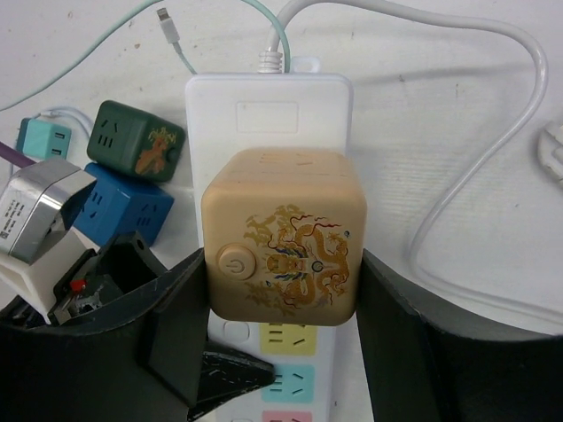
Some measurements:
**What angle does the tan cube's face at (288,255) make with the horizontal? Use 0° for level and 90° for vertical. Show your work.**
Normal (right, down, forward): (-0.08, 0.33, -0.94)
Up: (-0.32, -0.04, -0.95)
Result: 26 degrees

